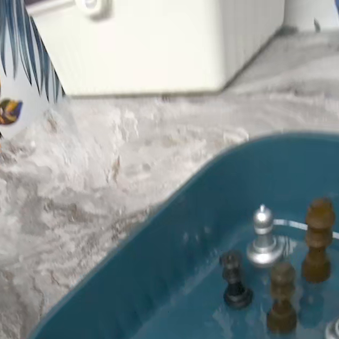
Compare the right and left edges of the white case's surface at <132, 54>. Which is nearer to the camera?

Right.

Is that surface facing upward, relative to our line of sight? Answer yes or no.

No.

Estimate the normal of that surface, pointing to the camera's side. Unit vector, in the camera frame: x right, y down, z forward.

(-0.48, 0.61, -0.63)

